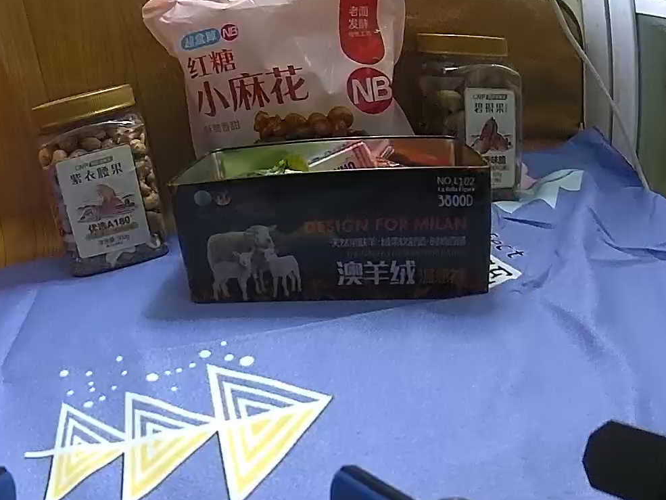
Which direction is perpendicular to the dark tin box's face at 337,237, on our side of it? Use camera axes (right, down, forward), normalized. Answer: [-0.04, 0.36, -0.93]
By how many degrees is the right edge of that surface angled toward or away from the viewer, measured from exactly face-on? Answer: Toward by 2°
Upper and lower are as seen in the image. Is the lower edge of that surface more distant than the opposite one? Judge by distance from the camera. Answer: Yes
